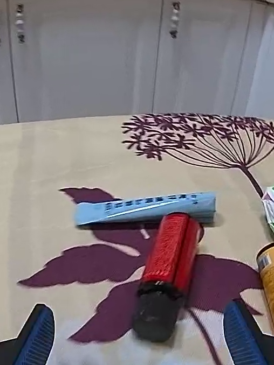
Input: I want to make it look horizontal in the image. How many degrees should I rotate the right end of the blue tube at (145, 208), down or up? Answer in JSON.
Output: {"turn": "down", "degrees": 6}
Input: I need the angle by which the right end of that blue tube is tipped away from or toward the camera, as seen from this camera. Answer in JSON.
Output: {"direction": "toward", "degrees": 1}
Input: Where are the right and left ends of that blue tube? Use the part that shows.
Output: (216, 201) and (74, 217)
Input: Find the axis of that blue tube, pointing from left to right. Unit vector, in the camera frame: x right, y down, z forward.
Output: x=0.99, y=-0.11, z=-0.04
